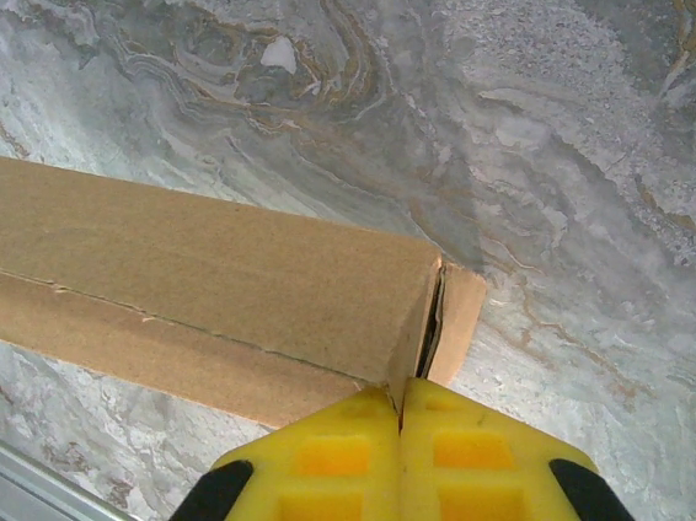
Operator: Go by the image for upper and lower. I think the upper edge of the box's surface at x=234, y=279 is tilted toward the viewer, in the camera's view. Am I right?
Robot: No
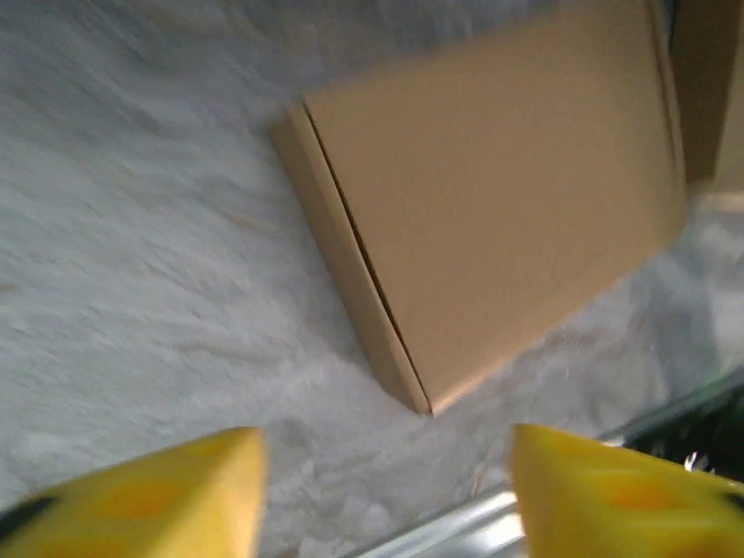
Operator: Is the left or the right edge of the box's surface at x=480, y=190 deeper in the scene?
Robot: The right edge
